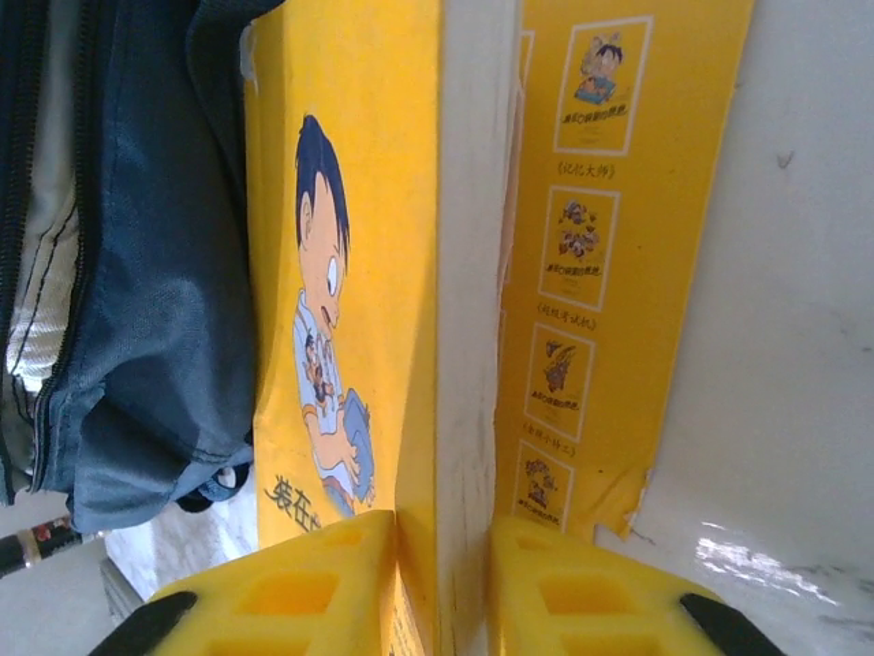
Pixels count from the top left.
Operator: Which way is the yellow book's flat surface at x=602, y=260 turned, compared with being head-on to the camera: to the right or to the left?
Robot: Left
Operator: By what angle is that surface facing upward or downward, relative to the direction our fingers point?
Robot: Up by 9°
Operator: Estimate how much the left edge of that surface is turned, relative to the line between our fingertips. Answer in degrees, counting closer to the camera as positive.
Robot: -44
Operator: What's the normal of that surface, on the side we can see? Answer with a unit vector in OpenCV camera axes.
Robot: [-0.70, 0.19, -0.69]
